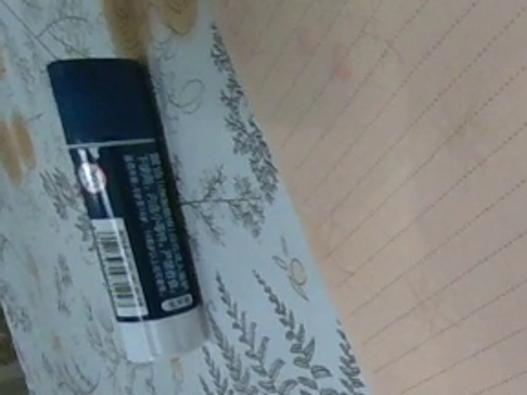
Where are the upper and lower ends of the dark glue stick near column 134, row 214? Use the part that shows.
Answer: column 94, row 58 and column 171, row 356
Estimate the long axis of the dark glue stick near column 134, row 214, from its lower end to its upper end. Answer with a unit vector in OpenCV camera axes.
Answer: x=-0.15, y=-0.98, z=-0.09
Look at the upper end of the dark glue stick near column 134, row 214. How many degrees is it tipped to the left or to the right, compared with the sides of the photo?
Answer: Left by 14°.
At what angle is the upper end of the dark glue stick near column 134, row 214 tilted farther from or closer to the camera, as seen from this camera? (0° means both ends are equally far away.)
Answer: Closer by 6°.
